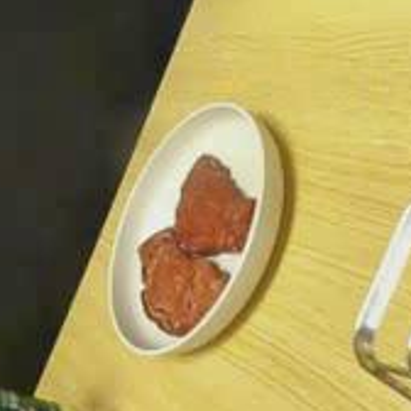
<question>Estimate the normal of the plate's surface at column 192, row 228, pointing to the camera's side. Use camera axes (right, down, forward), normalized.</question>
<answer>(-0.80, -0.27, -0.54)</answer>
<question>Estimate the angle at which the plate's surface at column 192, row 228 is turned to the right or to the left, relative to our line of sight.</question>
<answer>56 deg left</answer>
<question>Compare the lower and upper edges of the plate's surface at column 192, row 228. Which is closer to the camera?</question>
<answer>lower</answer>
